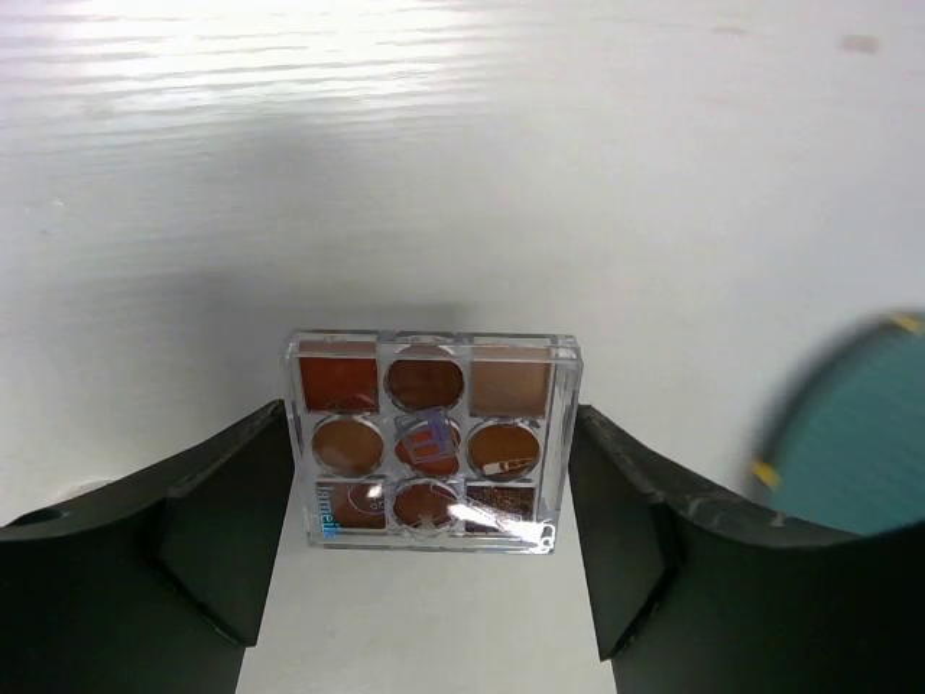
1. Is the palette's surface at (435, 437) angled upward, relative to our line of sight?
no
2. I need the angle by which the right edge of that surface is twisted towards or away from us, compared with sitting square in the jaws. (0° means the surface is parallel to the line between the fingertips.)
away by 1°
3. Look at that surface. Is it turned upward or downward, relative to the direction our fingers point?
up
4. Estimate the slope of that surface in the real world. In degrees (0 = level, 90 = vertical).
17°
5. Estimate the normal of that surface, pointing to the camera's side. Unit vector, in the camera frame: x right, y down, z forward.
(0.02, 0.45, -0.89)
